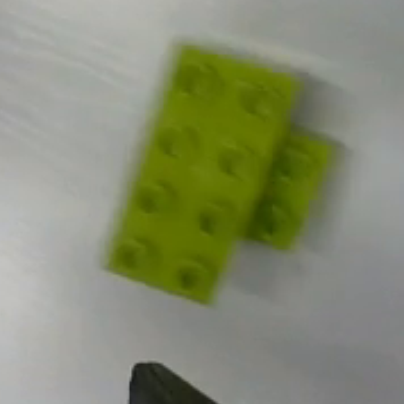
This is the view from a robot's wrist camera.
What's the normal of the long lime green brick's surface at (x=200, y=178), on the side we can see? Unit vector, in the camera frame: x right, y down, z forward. (-0.15, 0.11, -0.98)
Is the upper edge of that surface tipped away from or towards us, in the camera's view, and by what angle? 5° towards us
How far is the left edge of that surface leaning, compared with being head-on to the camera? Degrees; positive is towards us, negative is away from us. -9
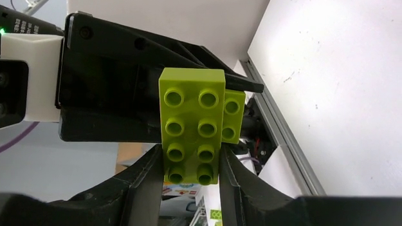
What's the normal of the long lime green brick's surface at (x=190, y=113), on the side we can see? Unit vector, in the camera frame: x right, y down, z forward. (0.00, 0.44, -0.90)
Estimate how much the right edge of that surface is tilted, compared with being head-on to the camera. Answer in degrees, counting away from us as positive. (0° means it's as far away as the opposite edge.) -3
